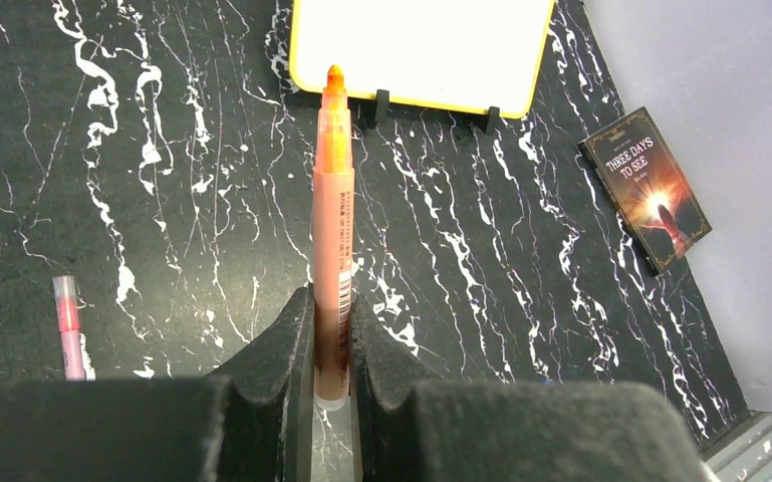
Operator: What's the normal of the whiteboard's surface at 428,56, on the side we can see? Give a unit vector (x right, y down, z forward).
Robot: (0.48, 0.27, -0.83)
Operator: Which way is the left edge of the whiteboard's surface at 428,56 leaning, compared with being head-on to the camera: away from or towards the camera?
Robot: towards
